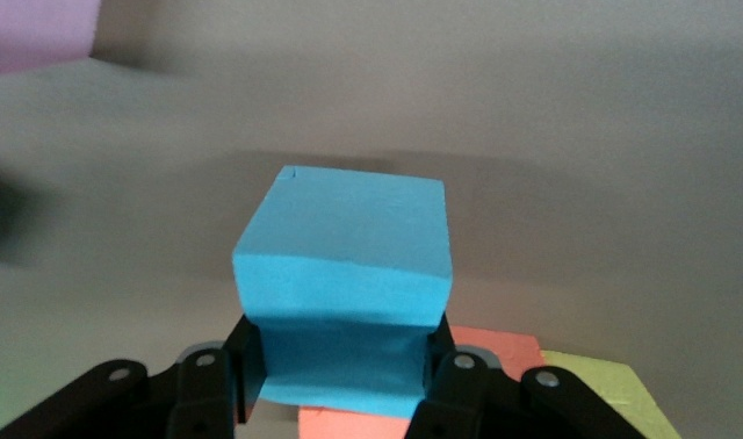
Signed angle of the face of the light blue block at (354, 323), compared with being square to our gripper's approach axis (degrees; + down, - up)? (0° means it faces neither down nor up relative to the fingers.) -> 19
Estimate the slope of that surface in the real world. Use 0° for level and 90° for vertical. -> 4°.
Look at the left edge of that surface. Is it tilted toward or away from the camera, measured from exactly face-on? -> Away.
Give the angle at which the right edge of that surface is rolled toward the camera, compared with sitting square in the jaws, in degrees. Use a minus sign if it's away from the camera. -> 5
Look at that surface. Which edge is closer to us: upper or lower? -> Upper.
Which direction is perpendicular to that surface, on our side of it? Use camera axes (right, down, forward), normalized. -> [-0.09, 0.52, -0.85]
